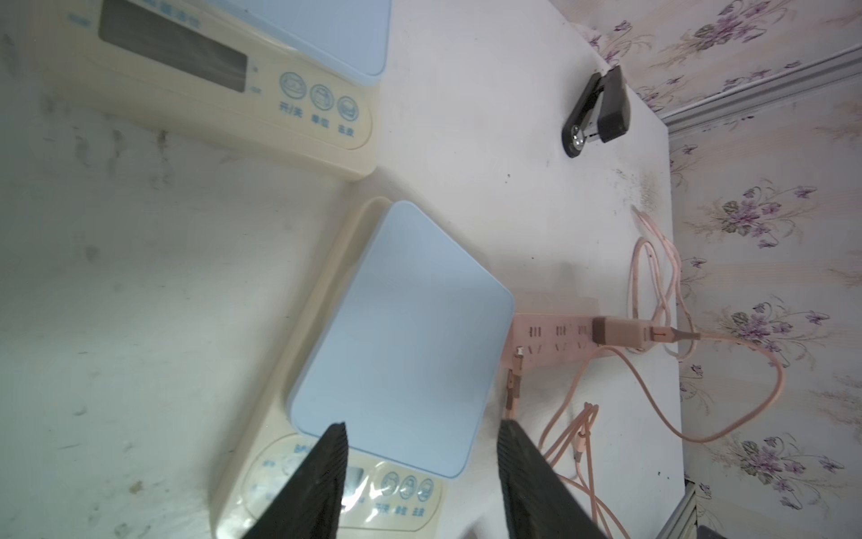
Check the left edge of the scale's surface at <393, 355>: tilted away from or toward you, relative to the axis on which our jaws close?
toward me
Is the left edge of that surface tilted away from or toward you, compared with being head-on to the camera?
toward me
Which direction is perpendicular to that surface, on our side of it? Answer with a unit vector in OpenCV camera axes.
x=0.62, y=-0.01, z=-0.79
